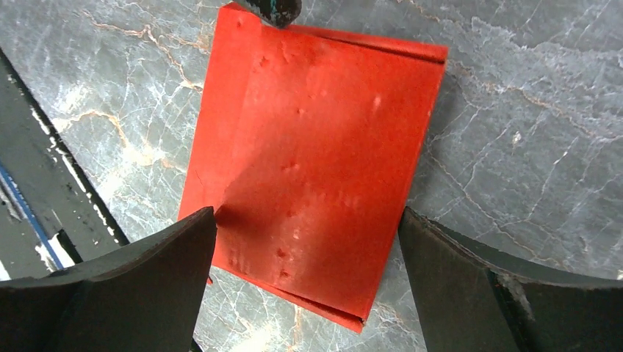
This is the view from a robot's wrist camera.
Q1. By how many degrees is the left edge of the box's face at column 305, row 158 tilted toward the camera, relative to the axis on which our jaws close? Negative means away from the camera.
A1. -12

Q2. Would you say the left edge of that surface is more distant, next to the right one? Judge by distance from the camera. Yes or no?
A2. Yes

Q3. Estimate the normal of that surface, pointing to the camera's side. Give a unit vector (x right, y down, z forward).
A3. (-0.20, 0.11, -0.97)

